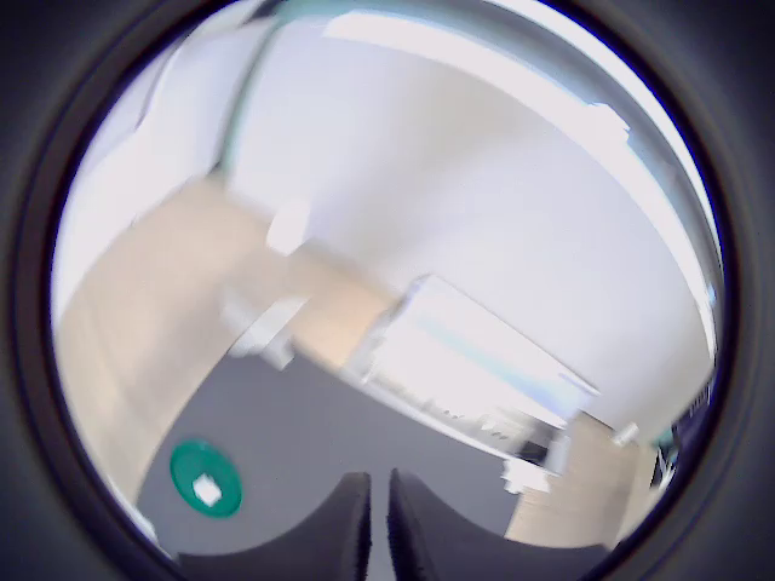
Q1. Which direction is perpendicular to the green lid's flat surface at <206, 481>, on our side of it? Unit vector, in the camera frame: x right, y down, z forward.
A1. x=0.30, y=-0.66, z=-0.69

